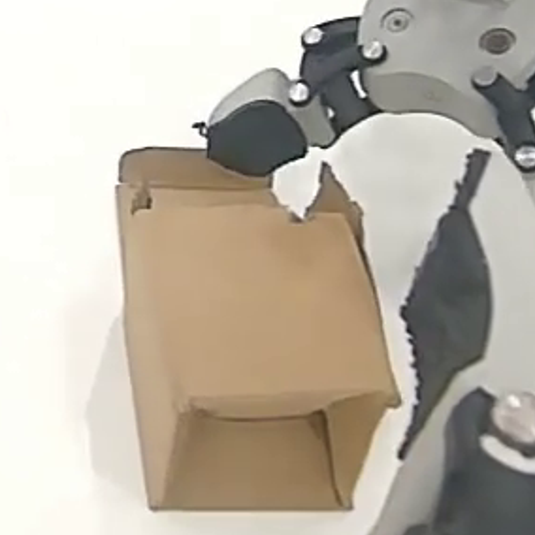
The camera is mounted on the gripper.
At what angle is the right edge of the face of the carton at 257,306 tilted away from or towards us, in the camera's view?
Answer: 13 deg away
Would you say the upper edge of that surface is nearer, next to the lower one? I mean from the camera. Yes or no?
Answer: no
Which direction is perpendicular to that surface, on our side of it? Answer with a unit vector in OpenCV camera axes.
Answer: (0.19, -0.60, -0.78)
